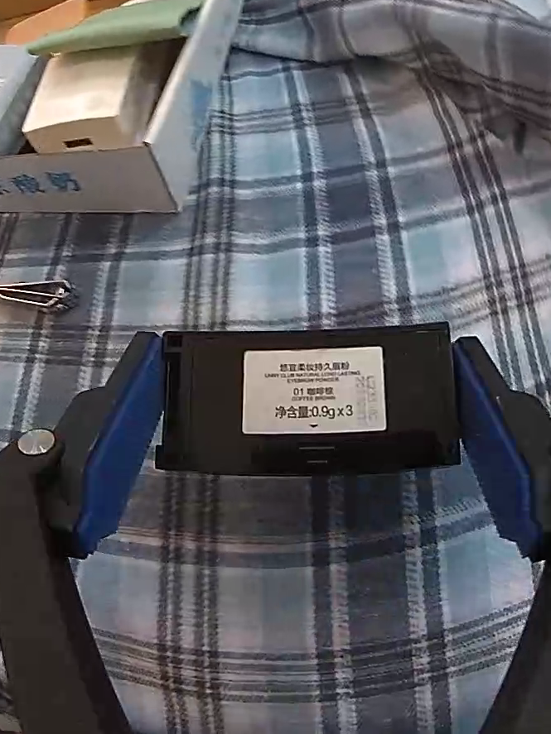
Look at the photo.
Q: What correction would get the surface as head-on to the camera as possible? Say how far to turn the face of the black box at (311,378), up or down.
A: Turn it 10 deg down
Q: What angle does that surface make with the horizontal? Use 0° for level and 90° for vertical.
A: 10 deg
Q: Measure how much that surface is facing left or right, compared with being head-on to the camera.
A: 3 deg left
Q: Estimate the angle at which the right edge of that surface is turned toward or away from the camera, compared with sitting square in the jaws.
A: 4 deg toward
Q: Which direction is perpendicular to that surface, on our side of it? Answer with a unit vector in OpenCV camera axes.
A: (-0.11, -0.20, -0.97)
